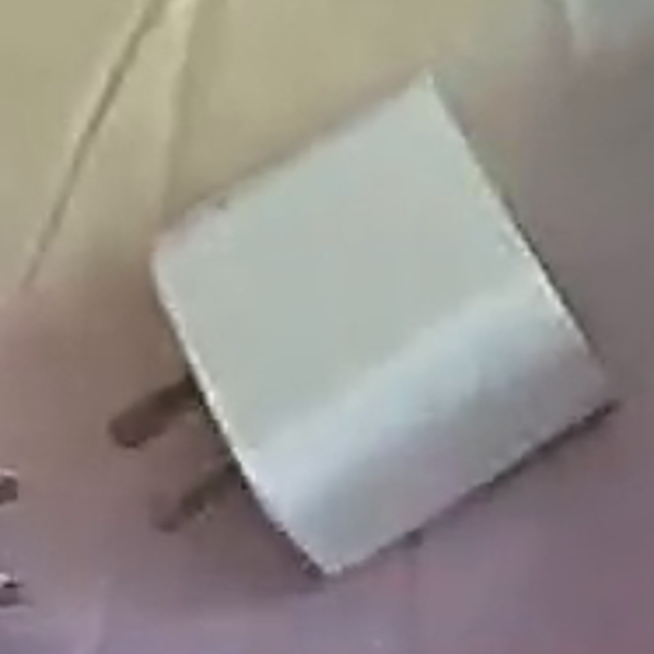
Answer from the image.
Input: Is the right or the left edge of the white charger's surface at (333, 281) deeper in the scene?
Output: Left.
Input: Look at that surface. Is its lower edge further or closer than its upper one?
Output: Closer.
